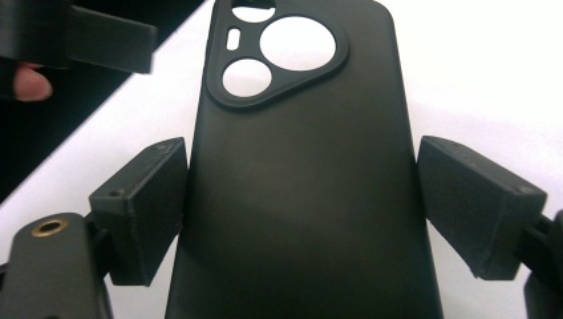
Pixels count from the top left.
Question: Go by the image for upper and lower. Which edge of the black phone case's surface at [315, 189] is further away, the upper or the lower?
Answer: the upper edge

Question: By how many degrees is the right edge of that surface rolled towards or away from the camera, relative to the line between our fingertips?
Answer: 1° away from the camera

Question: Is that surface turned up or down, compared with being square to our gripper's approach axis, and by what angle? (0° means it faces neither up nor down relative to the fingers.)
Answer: 40° up

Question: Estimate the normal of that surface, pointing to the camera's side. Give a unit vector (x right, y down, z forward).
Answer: [0.03, -0.37, -0.93]

